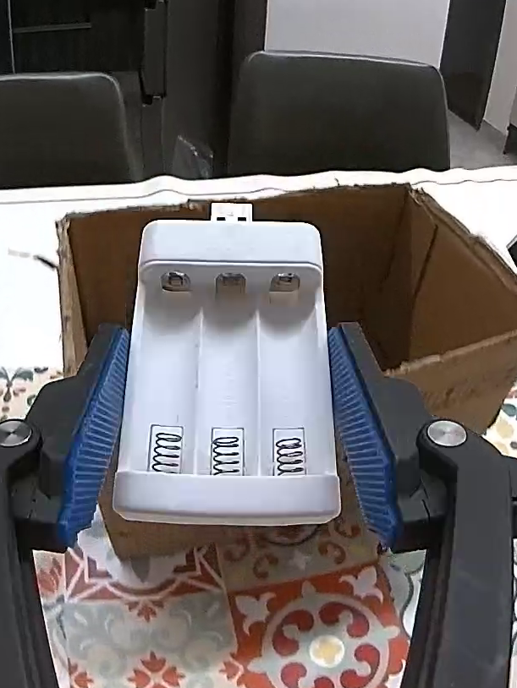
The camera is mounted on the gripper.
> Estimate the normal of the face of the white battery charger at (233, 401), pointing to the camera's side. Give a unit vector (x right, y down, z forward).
(0.05, -0.44, -0.90)
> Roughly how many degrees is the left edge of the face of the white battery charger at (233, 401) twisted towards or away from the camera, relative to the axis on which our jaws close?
away from the camera by 1°
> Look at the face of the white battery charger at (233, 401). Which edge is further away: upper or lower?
the upper edge
